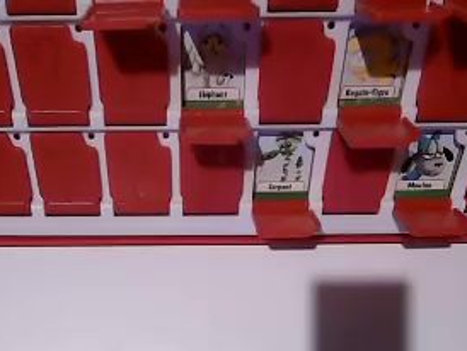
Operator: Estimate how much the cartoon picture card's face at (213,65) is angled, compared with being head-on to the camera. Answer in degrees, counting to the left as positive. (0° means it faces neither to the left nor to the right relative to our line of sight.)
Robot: -1
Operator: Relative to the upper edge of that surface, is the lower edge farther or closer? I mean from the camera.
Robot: farther
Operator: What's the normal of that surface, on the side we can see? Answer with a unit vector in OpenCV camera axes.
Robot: [0.04, 0.41, -0.91]
